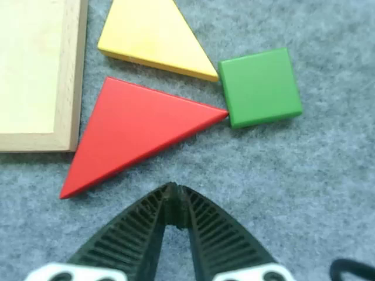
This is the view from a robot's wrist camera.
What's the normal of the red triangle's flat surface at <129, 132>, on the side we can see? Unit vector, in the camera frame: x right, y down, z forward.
[-0.13, -0.18, -0.98]
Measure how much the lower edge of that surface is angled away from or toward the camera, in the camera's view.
Toward by 13°
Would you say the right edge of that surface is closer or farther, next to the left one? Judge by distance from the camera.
Closer
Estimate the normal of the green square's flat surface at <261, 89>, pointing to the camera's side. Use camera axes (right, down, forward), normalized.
[-0.10, -0.14, -0.98]
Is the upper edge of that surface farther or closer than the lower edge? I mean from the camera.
Farther
